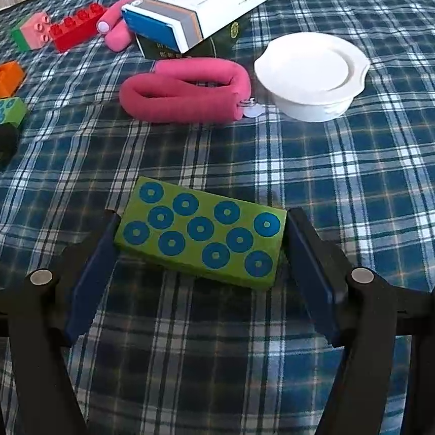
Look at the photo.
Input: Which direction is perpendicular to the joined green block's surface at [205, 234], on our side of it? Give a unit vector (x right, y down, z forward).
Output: [0.01, -0.32, -0.95]
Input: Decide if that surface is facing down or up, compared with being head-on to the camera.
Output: Up.
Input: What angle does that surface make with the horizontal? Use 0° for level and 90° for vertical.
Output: 12 degrees.
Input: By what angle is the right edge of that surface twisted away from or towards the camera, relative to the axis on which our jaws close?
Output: Towards by 2 degrees.
